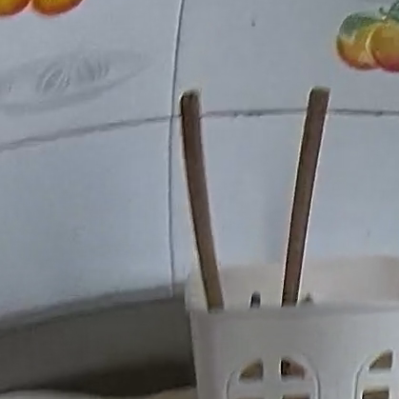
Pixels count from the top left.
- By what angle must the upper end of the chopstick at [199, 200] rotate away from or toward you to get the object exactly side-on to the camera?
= turn it away from me by 33 deg
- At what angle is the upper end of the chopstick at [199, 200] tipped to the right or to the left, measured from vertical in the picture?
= left by 7 deg
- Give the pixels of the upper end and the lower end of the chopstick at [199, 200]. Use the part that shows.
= [188, 90] and [216, 310]
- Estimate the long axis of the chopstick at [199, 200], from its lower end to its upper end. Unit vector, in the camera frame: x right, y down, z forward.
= x=-0.15, y=-0.84, z=-0.52
